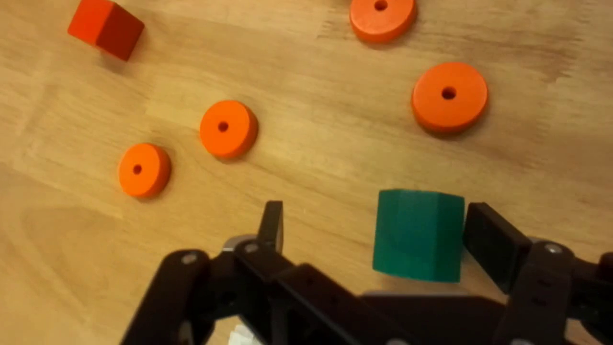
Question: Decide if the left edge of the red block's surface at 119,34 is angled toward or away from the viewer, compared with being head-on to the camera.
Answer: Toward the viewer.

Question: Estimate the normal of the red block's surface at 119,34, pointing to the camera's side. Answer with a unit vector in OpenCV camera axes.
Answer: (0.85, 0.41, -0.34)

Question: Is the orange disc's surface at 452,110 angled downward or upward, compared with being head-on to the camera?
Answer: Upward.

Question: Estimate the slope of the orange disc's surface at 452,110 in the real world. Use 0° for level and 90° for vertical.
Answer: 2 deg.

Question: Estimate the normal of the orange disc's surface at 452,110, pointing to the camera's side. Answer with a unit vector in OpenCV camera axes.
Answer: (-0.33, -0.18, -0.92)

